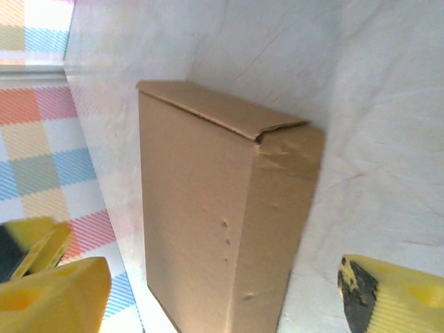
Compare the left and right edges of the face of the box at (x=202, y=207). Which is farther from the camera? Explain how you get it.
Normal (right, down, forward): x=-0.75, y=0.23, z=-0.62
Result: left

